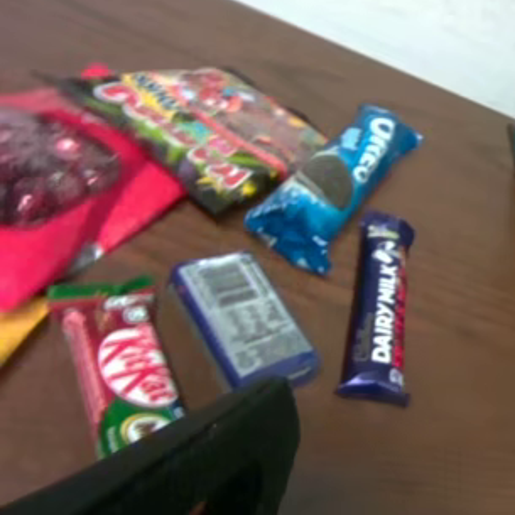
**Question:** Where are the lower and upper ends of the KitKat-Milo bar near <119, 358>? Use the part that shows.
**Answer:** <144, 440> and <95, 277>

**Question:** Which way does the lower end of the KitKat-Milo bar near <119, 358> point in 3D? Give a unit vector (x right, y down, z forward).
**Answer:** [0.33, 0.70, -0.63]

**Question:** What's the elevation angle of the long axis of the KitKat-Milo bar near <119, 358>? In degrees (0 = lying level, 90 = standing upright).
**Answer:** 3 degrees

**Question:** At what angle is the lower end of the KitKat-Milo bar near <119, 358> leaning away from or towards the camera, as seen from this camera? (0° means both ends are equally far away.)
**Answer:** Towards the camera by 36 degrees

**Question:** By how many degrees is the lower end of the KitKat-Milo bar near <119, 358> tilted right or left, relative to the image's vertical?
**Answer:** Right by 17 degrees

